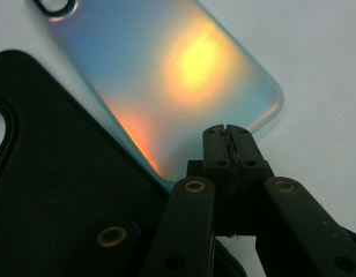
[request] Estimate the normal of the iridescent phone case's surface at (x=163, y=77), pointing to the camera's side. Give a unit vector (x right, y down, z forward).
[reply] (-0.07, -0.30, -0.95)
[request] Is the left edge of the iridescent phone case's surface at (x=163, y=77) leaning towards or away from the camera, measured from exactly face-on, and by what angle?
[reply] away by 7°
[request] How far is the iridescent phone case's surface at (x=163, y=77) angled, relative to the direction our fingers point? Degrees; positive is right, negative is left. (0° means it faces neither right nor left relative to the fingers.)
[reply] 1
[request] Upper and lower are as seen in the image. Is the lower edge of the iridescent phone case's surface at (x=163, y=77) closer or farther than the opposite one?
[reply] closer
